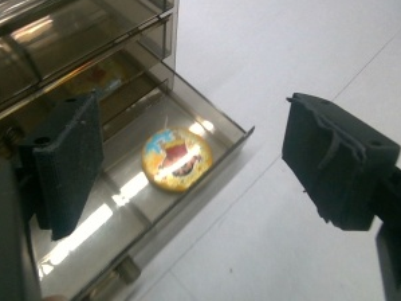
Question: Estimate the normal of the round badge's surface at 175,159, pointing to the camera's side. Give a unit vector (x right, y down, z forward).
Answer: x=0.10, y=-0.43, z=-0.90

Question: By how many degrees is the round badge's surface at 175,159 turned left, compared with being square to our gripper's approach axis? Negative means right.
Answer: -1

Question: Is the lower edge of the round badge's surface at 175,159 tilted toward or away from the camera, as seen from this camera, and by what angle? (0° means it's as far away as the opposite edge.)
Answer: toward by 24 degrees

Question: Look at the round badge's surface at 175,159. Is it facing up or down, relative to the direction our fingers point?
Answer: up

